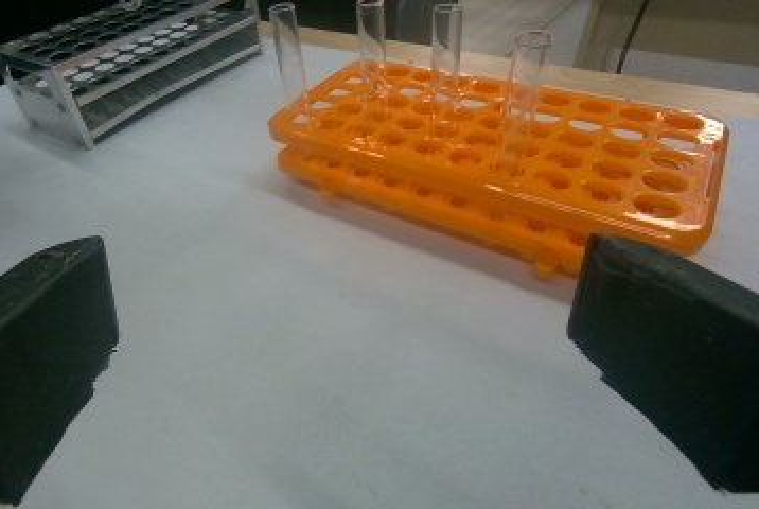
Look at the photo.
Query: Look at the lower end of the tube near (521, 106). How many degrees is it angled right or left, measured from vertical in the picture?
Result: 11 degrees left
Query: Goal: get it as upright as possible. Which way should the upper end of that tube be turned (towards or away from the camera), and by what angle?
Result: turn it 4 degrees away from the camera
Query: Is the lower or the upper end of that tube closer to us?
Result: upper
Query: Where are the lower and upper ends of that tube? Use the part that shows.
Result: (507, 176) and (536, 30)
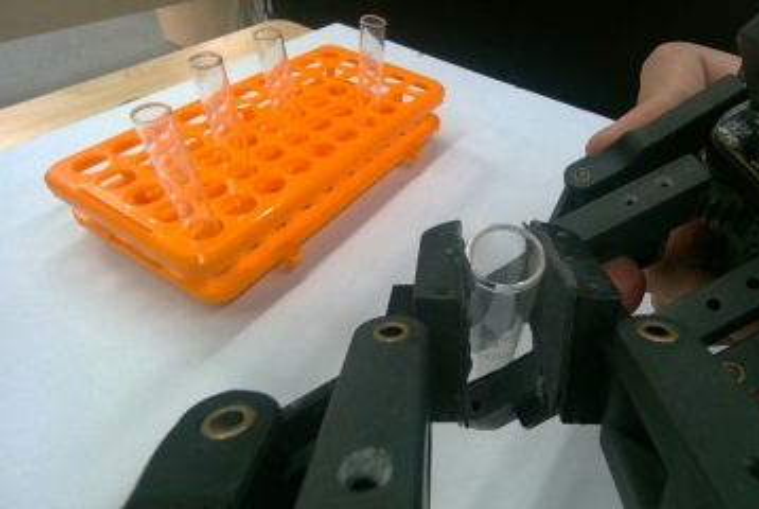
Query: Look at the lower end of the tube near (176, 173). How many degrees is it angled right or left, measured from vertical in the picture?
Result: 24 degrees right
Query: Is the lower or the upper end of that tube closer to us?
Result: upper
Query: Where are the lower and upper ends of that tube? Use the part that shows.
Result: (205, 237) and (145, 103)
